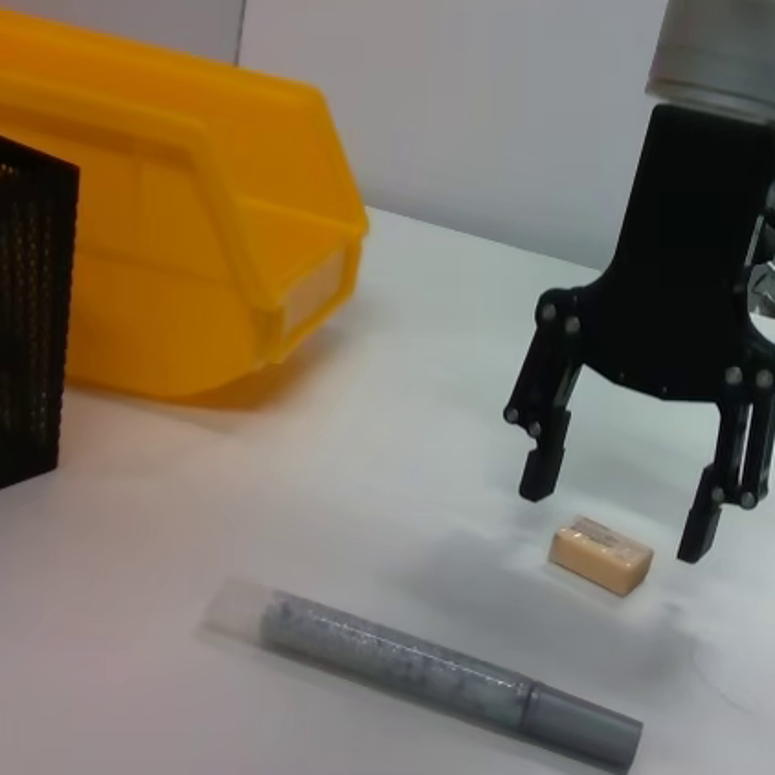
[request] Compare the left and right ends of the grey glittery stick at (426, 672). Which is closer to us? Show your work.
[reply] Ends: right (636, 750); left (217, 596)
Axis, left to right (right, down, forward): x=0.91, y=0.30, z=-0.28
Result: right
